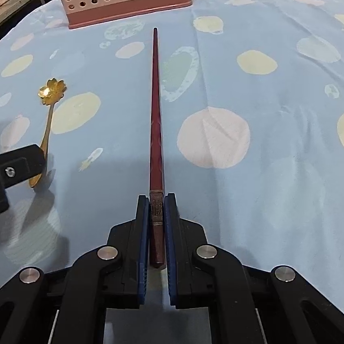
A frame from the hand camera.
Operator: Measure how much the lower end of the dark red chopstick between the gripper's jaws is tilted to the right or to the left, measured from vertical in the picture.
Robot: To the right by 1 degree
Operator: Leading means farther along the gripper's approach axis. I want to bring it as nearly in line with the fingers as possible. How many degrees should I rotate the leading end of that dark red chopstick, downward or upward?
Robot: Turn it downward by 32 degrees
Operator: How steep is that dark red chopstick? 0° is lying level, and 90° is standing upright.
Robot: 2 degrees
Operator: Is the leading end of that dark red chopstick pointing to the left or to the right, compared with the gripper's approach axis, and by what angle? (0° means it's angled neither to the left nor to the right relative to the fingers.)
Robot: To the left by 1 degree
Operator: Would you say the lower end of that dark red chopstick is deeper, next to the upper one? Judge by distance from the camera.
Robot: No
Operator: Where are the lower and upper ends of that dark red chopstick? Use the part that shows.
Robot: <157, 268> and <155, 27>
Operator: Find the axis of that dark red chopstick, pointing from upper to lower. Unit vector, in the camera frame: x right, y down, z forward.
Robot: x=0.05, y=0.81, z=-0.58
